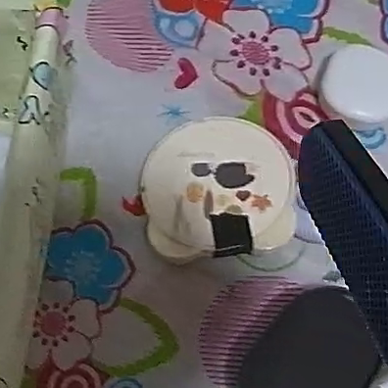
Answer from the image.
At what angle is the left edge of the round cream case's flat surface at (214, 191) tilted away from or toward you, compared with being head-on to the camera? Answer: toward by 2 deg
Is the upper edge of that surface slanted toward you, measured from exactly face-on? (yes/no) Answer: no
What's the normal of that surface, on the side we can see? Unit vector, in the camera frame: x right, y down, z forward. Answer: (0.01, -0.45, -0.89)
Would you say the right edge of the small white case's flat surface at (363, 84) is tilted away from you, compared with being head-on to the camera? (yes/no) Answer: yes
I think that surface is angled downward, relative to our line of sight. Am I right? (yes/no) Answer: no
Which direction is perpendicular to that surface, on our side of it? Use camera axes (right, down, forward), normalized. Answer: (0.10, -0.40, -0.91)
